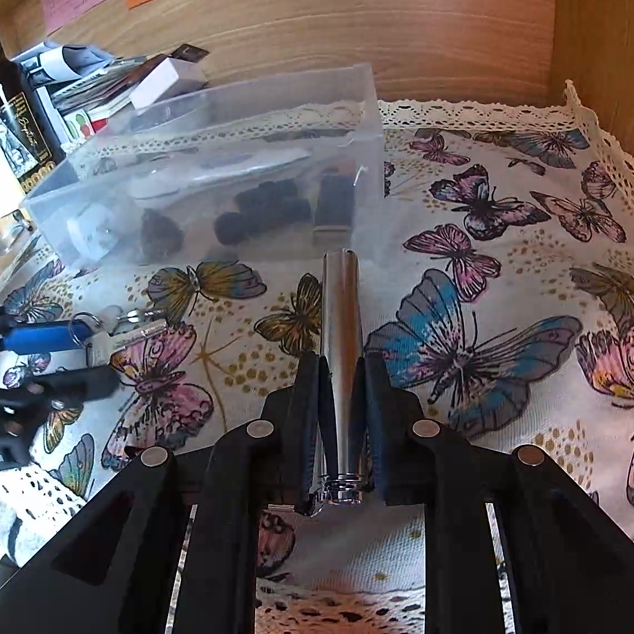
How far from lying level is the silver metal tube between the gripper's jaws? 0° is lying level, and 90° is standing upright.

2 degrees

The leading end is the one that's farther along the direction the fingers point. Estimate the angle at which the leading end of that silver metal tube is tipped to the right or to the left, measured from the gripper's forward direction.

left by 2 degrees

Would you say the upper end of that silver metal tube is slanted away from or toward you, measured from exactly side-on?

away

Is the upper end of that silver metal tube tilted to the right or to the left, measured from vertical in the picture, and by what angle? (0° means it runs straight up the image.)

left by 2 degrees

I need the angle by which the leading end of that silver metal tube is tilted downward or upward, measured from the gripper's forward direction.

up by 35 degrees

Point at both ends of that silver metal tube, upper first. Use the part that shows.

<338, 249> and <349, 503>

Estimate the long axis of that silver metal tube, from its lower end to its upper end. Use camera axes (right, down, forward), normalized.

[0.01, -0.83, 0.56]

